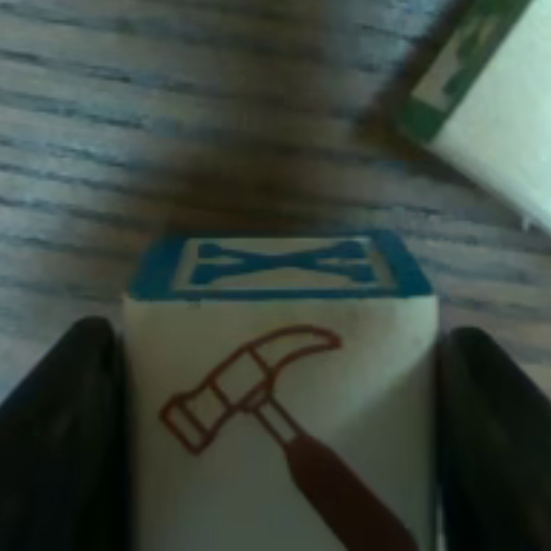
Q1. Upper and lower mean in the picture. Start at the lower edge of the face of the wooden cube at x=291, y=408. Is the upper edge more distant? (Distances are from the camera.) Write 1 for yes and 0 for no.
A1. 0

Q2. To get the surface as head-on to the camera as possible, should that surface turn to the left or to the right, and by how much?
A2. Turn it 3° left.

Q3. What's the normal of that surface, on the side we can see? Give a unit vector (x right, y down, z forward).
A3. (0.03, 0.23, -0.97)

